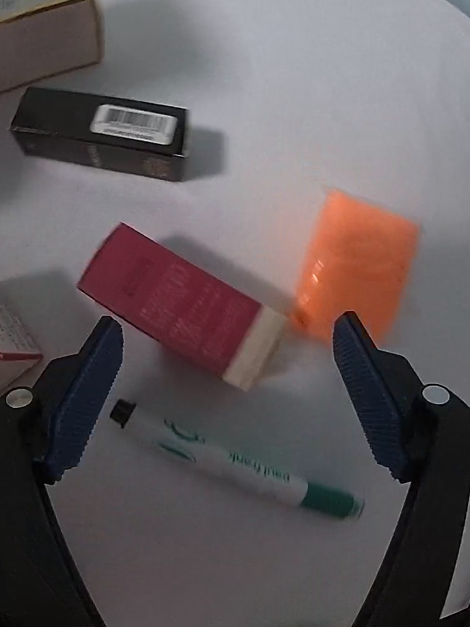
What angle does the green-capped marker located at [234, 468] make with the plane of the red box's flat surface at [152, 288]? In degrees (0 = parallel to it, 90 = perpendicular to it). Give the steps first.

Ends: right [362, 510]; left [112, 409]
Axis, left to right (right, down, forward): [0.89, 0.45, 0.06]
Other normal: [0.16, -0.16, -0.97]
Result: 1°

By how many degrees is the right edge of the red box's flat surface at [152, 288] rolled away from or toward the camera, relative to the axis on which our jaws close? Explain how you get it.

Normal (right, down, forward): [0.16, -0.16, -0.97]
Line between the fingertips: [1.00, 0.00, 0.02]
Result: away by 8°

